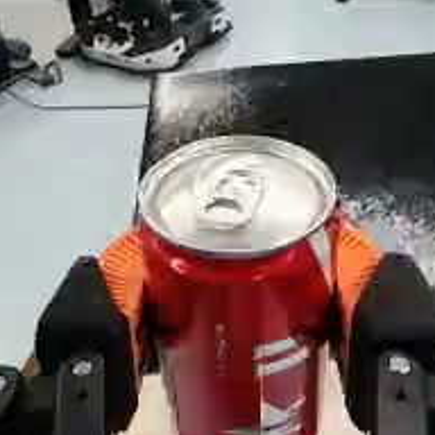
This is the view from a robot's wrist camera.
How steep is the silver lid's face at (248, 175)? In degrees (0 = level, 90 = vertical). 4 degrees
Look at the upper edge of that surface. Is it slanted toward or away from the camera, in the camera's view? away from the camera
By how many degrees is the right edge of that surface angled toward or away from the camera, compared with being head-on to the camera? 3 degrees away from the camera
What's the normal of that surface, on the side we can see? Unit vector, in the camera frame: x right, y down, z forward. x=0.00, y=-0.71, z=-0.70
